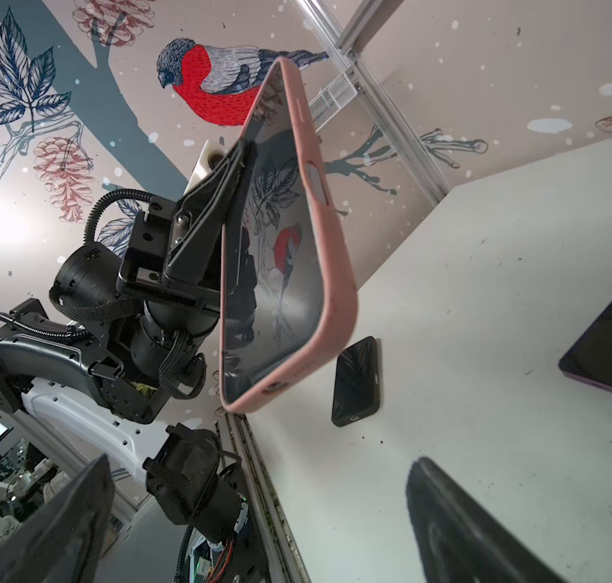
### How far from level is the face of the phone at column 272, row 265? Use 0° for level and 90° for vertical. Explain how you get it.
Normal (right, down, forward): (-0.82, -0.23, -0.52)
Up: (-0.63, -0.73, -0.28)
Result: 34°

